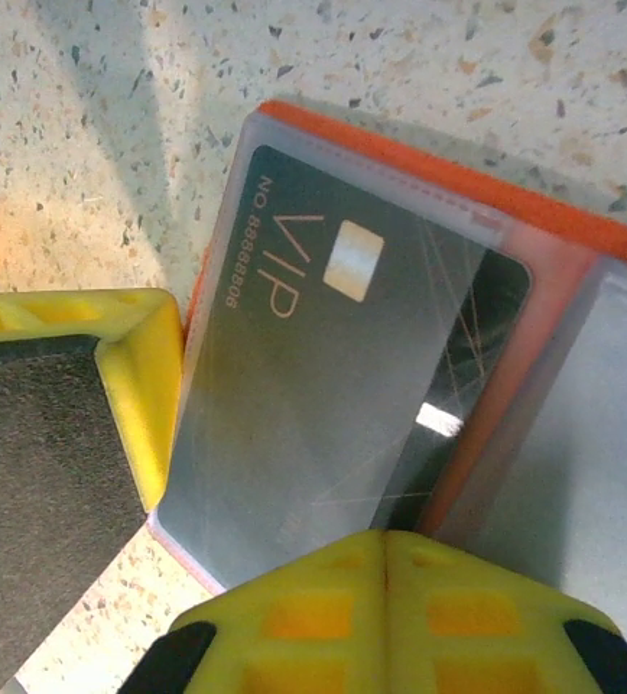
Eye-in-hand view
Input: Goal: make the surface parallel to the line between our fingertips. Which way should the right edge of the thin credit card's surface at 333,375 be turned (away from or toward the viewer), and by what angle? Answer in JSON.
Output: {"turn": "away", "degrees": 30}
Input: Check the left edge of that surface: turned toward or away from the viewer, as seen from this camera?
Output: away
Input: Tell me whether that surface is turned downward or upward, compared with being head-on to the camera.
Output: down
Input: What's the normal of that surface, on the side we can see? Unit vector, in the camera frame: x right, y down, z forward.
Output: (-0.61, 0.11, -0.78)
